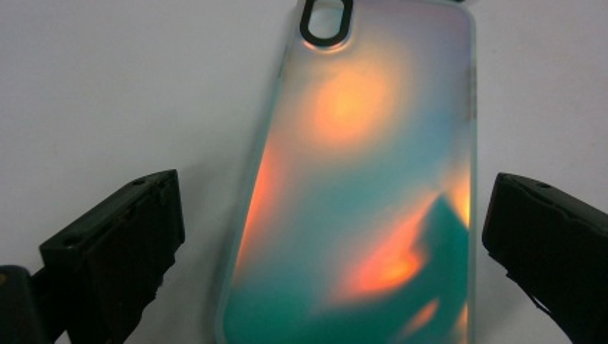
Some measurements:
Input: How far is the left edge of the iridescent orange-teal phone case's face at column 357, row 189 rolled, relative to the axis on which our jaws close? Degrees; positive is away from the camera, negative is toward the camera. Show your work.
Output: Normal (right, down, forward): [0.02, -0.33, -0.94]
Line between the fingertips: [1.00, 0.01, 0.00]
Result: -1
